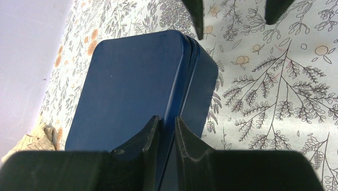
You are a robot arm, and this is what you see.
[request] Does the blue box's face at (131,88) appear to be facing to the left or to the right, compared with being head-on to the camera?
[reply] left
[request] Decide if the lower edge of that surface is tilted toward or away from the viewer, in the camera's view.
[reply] toward
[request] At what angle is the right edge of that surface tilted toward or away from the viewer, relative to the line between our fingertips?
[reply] toward by 39 deg
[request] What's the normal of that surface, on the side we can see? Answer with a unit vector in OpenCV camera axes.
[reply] x=-0.63, y=-0.22, z=-0.74
